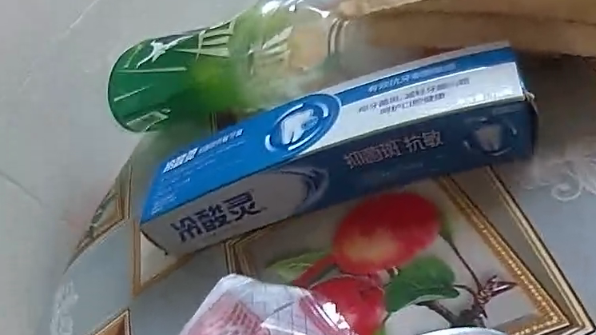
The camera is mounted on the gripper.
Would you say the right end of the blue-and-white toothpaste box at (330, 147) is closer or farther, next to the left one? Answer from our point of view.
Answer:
Closer
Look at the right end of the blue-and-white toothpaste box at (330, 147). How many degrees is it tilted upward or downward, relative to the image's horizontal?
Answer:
Upward by 18°
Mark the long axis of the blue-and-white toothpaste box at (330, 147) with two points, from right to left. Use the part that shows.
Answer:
(531, 97) and (139, 225)
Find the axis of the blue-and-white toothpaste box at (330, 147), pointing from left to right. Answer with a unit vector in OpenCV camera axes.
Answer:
(0.88, -0.28, -0.38)
